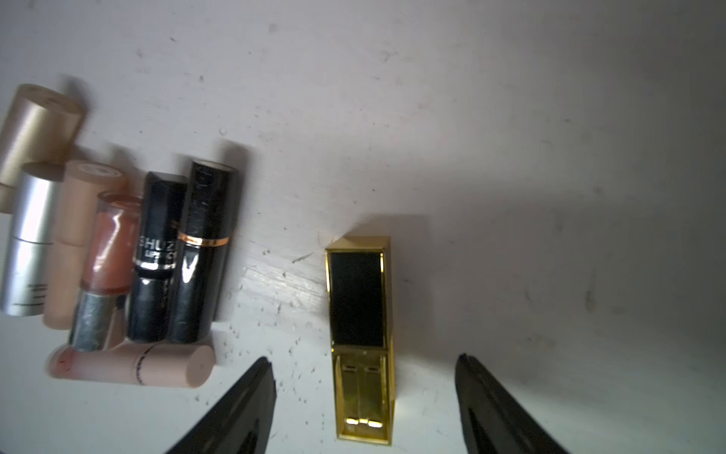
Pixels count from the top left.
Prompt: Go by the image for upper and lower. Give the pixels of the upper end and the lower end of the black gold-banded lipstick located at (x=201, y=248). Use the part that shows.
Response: (x=215, y=162) and (x=186, y=343)

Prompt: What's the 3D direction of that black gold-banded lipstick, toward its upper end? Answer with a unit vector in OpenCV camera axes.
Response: [0.27, -0.94, -0.19]

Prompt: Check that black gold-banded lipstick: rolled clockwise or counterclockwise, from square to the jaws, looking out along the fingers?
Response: Clockwise

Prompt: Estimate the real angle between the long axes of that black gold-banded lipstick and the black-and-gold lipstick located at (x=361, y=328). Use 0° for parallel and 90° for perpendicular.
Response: 20°

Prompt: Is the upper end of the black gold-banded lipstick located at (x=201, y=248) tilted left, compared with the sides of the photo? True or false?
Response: False

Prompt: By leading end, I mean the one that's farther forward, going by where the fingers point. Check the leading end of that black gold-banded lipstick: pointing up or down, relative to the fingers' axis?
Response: Up

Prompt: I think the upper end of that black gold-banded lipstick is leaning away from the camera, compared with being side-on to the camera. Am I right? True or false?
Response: False

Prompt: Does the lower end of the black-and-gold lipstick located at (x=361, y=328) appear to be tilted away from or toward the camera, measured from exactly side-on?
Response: Away

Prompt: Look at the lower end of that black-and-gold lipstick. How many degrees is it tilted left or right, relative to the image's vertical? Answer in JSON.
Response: {"direction": "right", "degrees": 4}

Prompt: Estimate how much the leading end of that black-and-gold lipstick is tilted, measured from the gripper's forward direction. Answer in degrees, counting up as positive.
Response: 73

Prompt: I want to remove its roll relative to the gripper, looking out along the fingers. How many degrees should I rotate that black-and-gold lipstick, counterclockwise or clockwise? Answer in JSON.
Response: {"turn": "clockwise", "degrees": 4}

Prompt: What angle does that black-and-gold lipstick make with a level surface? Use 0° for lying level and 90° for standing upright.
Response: 2°

